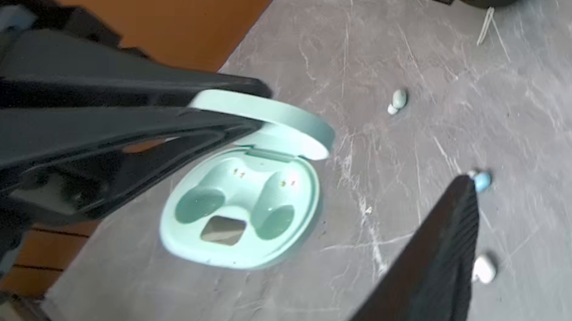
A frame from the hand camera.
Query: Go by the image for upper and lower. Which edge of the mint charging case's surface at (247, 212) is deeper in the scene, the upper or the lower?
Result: the upper edge
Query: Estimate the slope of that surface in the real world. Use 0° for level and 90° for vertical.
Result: 21 degrees
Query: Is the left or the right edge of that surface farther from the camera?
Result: the left edge
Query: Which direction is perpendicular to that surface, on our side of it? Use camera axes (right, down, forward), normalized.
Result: [-0.39, -0.38, -0.84]
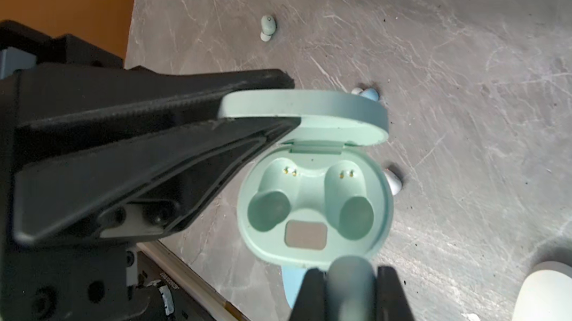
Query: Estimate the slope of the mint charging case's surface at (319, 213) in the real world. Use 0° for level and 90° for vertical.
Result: 23 degrees
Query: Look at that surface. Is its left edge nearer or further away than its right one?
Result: further away
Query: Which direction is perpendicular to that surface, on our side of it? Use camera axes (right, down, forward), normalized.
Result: [-0.45, -0.16, -0.88]
